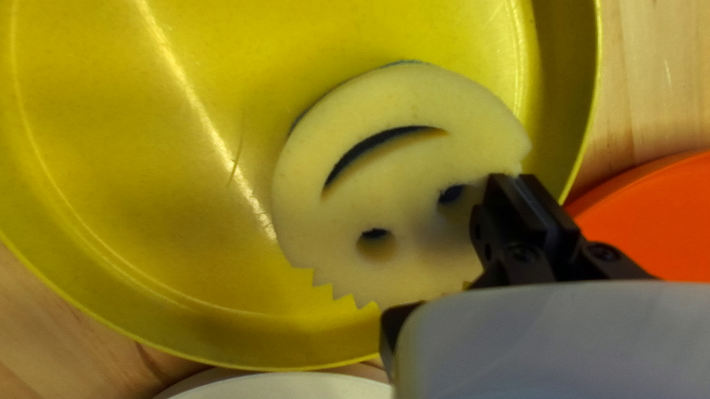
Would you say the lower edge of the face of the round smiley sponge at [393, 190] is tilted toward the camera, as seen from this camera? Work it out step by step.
Normal (right, down, forward): x=0.06, y=0.45, z=-0.89
Result: nope
